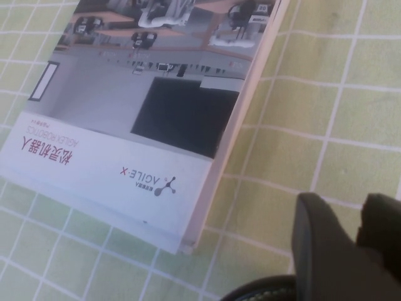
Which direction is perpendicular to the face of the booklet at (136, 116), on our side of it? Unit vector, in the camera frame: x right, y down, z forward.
x=-0.42, y=-0.38, z=-0.82
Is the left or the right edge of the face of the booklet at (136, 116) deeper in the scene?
left
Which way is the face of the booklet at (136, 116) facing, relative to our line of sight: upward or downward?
up
